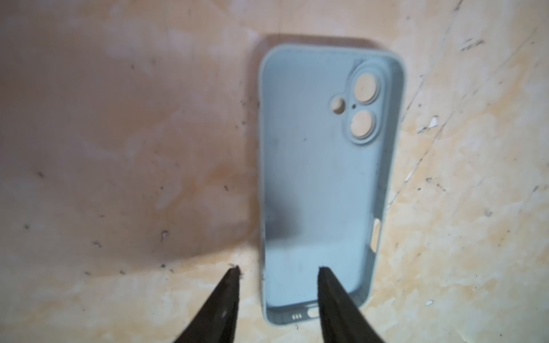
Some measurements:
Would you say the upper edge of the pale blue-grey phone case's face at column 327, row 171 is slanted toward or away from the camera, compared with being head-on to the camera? Toward.
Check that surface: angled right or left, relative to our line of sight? Right.
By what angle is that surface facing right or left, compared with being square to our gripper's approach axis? 11° right.
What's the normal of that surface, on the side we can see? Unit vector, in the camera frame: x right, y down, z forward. [0.18, 0.28, -0.94]
